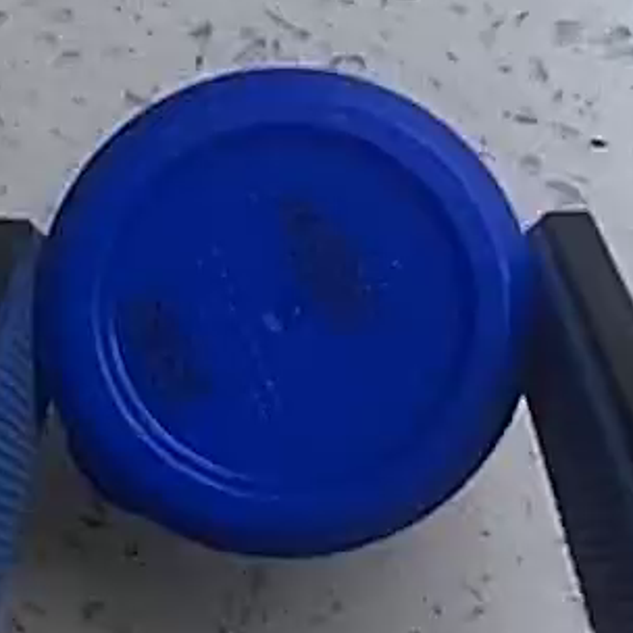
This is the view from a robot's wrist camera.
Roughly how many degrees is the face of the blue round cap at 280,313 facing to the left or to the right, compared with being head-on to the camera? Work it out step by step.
Normal (right, down, forward): [0.05, -0.01, -1.00]
Result: right by 1°

